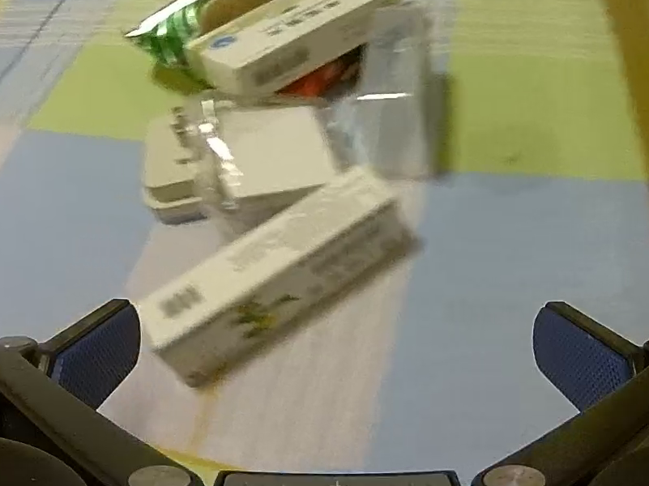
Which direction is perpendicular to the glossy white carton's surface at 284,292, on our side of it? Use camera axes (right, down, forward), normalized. (0.52, 0.59, -0.61)
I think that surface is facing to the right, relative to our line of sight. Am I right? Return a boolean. True
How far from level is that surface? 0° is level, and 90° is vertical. 84°.
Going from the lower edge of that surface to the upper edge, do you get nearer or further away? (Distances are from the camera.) Nearer.
